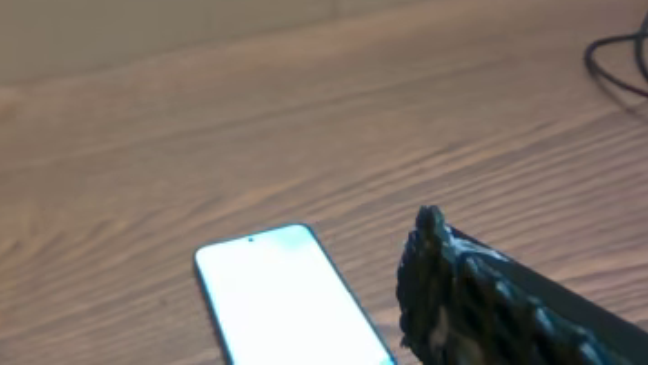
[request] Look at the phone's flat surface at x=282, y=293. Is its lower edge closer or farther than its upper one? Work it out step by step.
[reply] Normal (right, down, forward): (0.00, -0.78, -0.62)
Result: Closer
